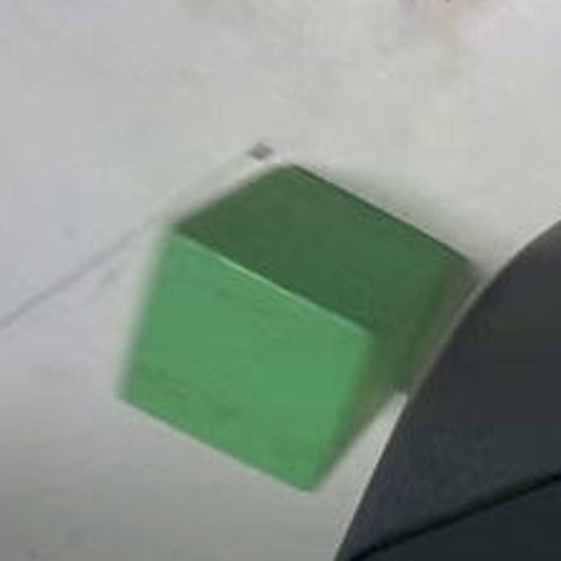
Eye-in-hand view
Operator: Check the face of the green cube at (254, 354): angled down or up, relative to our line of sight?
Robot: down
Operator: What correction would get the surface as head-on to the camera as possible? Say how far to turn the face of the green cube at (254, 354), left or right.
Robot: turn it 33 deg right
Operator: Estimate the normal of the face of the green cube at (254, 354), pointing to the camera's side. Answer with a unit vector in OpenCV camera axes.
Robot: [-0.49, 0.34, -0.80]
